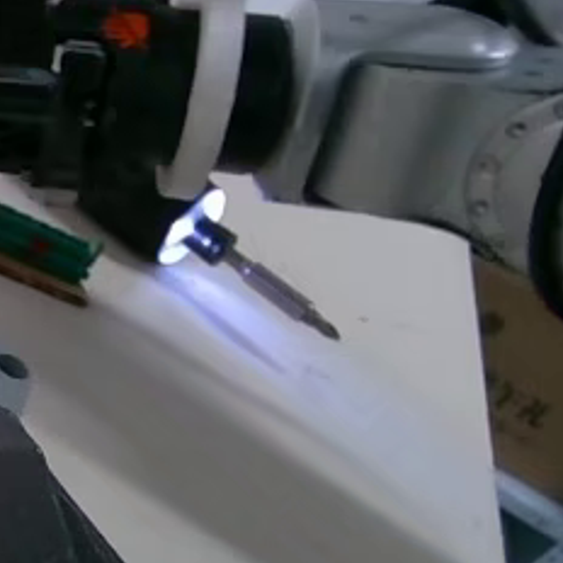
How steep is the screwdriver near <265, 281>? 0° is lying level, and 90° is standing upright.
11 deg
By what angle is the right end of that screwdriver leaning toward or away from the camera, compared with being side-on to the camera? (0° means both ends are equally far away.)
away from the camera by 30 deg
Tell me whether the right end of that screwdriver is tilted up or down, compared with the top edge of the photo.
down
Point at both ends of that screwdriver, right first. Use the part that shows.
<339, 337> and <194, 228>
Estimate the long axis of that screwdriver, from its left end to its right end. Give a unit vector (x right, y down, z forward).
x=0.66, y=0.55, z=0.51
